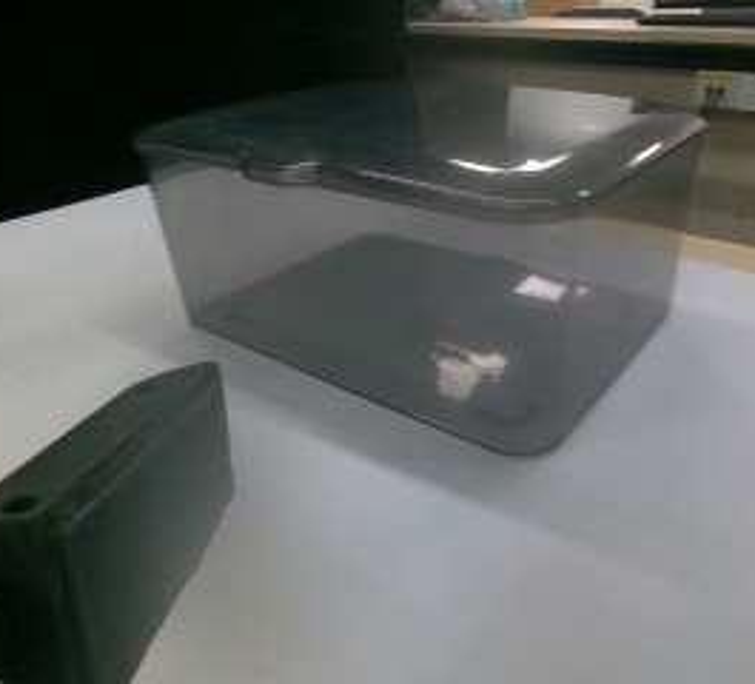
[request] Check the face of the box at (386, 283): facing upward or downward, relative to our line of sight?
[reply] Downward
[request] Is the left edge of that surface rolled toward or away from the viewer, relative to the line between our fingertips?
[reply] Away from the viewer
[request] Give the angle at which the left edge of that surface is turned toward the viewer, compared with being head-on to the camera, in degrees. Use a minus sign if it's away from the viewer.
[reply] -44
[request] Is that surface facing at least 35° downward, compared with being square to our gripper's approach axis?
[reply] No
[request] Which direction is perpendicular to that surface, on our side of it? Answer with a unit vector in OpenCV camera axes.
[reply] (-0.65, 0.43, -0.63)
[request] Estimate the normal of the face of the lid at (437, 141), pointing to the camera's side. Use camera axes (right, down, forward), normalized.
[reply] (-0.11, -0.85, -0.52)
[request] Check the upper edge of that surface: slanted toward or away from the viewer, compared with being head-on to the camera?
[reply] Away from the viewer
